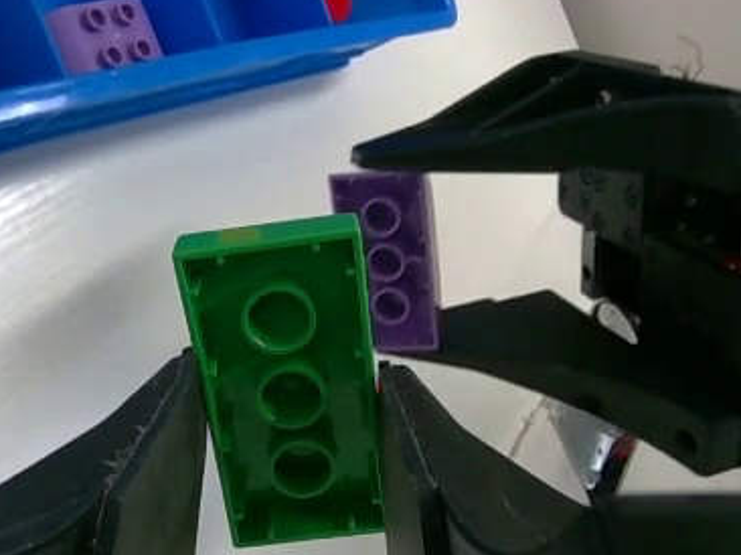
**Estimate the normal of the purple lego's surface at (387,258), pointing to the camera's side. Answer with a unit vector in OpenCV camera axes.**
x=-0.08, y=0.27, z=-0.96

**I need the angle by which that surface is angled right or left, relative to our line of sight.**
Left by 4 degrees

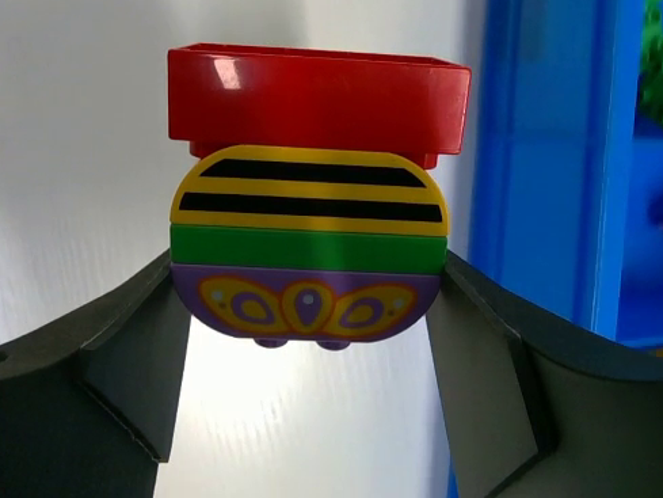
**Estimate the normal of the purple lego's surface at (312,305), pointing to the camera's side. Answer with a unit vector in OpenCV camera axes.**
x=0.04, y=0.45, z=-0.89

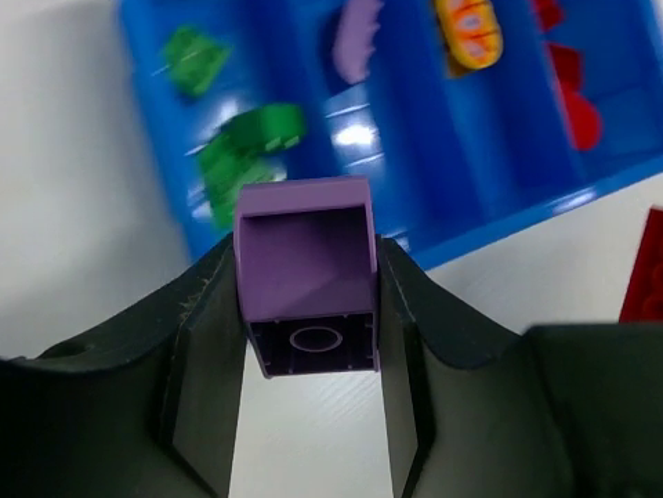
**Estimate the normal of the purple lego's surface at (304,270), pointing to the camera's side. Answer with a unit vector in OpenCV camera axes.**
x=0.00, y=-0.15, z=-0.99

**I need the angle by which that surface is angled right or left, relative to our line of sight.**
Left by 3 degrees

